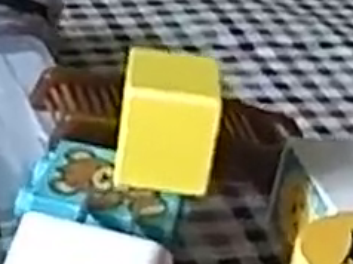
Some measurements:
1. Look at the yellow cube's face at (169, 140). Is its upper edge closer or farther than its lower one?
Closer.
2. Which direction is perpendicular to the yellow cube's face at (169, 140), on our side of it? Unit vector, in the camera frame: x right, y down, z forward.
x=-0.02, y=0.46, z=-0.89
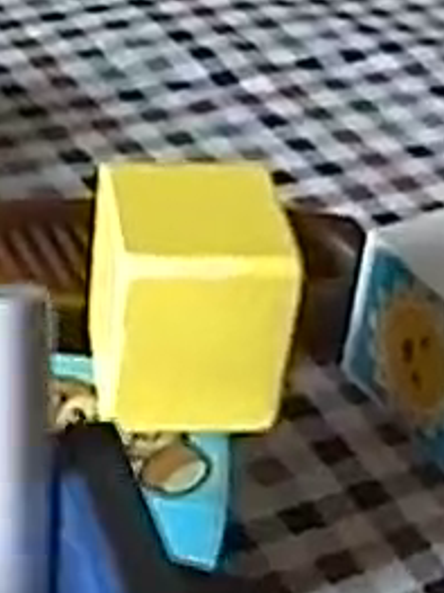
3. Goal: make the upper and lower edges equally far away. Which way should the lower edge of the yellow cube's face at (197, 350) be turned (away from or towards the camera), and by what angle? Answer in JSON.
{"turn": "towards", "degrees": 35}
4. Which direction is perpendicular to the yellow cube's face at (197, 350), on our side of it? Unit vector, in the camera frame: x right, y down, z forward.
x=0.17, y=0.53, z=-0.83
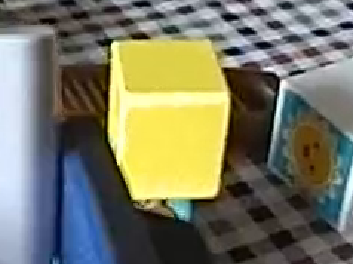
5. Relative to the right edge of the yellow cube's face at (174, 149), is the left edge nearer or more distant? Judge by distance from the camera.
Nearer.
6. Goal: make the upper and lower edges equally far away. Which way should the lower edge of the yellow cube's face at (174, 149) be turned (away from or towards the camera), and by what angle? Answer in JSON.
{"turn": "towards", "degrees": 33}
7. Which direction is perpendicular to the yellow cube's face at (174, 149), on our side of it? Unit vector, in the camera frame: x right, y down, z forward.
x=0.13, y=0.53, z=-0.84
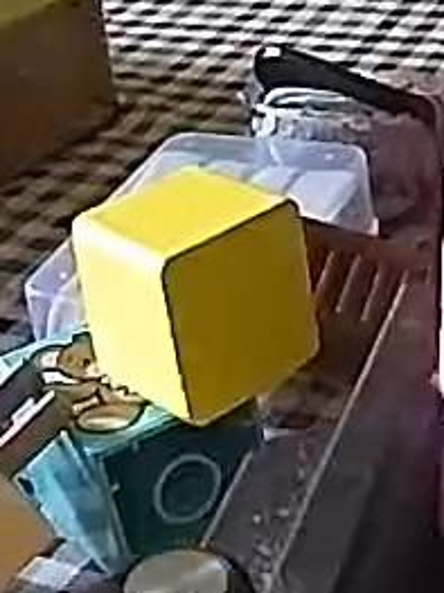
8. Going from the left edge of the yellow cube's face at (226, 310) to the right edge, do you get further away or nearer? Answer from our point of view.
Further away.
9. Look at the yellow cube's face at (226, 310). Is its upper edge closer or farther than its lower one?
Closer.
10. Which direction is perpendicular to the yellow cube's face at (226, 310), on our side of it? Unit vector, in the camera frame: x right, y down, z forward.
x=0.59, y=0.25, z=-0.77
